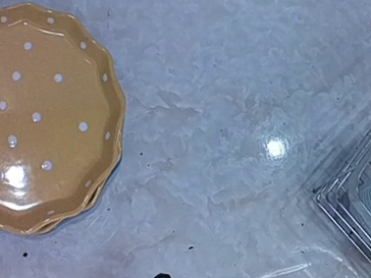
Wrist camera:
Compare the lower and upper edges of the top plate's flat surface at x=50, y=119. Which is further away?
The upper edge.

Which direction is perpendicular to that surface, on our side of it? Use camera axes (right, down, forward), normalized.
x=0.38, y=-0.20, z=-0.90

